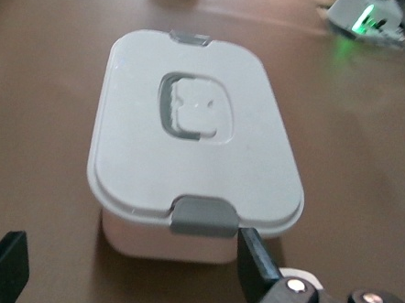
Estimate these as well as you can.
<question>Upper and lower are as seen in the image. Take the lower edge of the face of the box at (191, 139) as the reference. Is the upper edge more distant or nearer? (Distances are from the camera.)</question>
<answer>More distant.</answer>
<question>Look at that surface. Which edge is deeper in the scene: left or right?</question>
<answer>Right.</answer>
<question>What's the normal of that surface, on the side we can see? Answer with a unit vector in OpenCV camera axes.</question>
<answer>(0.25, -0.61, -0.75)</answer>
